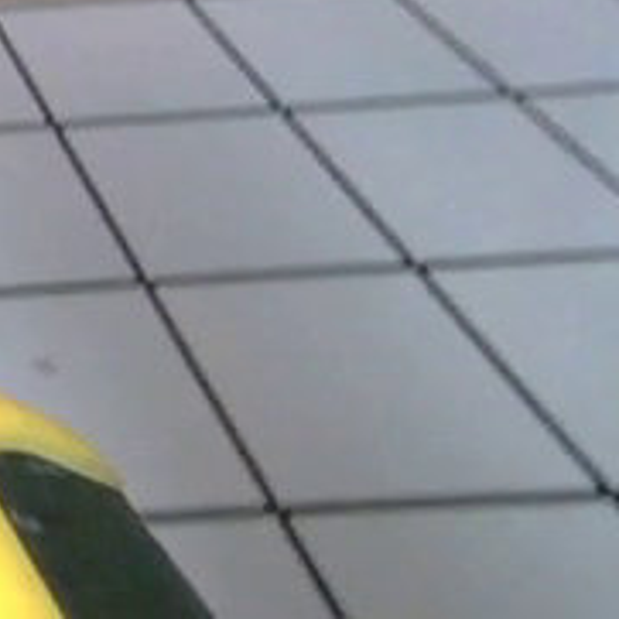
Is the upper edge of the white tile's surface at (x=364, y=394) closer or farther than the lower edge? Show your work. Normal (right, down, forward): [0.19, -0.75, -0.64]
Result: Farther
